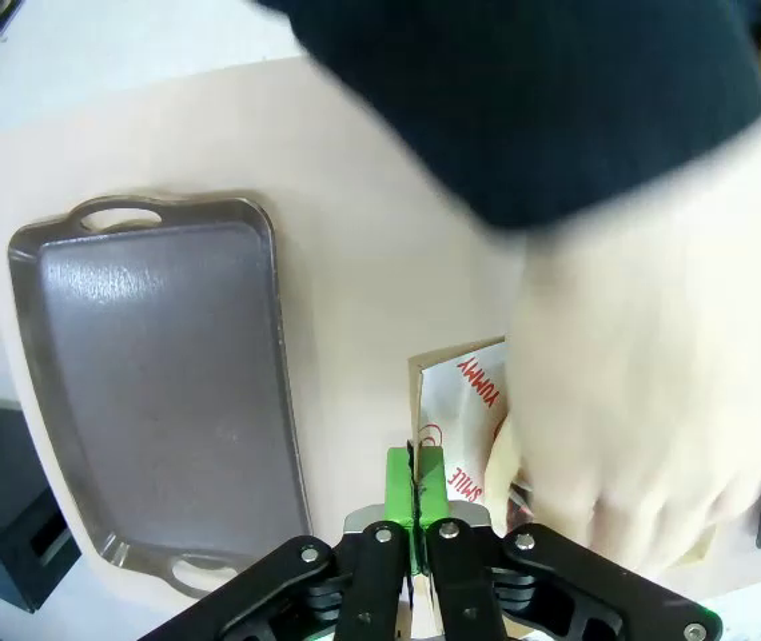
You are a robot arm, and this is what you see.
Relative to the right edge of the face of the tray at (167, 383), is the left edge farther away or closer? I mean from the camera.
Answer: Farther away.
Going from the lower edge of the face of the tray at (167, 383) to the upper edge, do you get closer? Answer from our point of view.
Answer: Yep.
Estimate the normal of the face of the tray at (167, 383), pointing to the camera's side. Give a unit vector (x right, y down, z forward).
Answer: x=-0.09, y=0.28, z=-0.96
